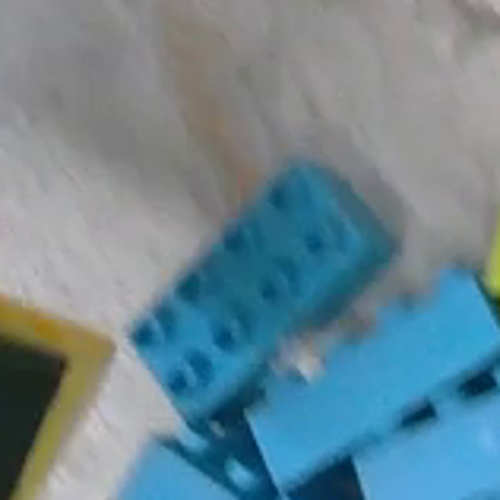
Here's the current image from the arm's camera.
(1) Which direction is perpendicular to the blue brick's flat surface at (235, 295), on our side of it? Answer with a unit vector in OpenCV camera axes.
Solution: x=-0.52, y=-0.11, z=-0.85
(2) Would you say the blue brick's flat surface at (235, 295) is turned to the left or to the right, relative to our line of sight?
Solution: To the left.
